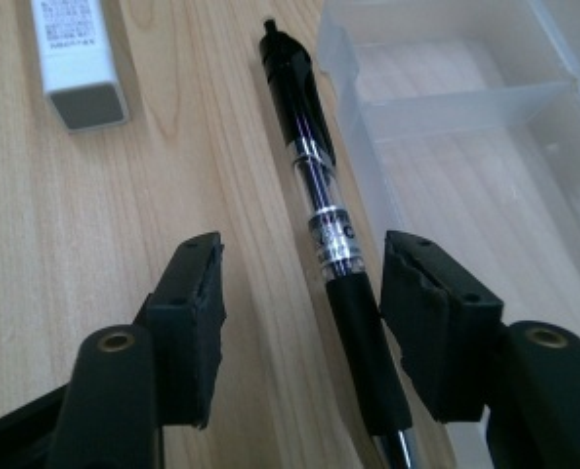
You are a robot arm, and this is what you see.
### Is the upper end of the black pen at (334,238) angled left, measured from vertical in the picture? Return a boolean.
true

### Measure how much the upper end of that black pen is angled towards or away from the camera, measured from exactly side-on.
22 degrees away from the camera

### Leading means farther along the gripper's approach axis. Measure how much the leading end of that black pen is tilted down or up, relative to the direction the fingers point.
52 degrees up

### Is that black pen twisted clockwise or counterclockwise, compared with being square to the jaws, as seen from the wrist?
counterclockwise

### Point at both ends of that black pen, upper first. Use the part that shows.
(271,20) and (400,468)

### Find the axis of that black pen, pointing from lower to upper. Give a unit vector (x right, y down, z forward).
(-0.23, -0.92, 0.32)

